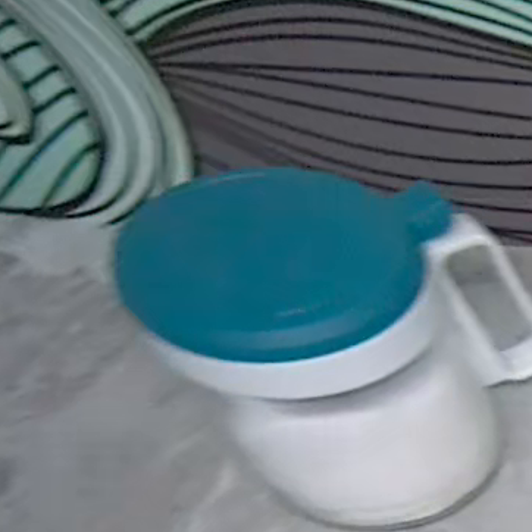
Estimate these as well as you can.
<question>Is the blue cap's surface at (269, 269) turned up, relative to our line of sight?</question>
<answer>yep</answer>
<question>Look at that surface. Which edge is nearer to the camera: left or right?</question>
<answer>right</answer>
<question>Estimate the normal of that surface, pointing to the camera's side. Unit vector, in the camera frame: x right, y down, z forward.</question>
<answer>x=-0.35, y=-0.72, z=-0.59</answer>
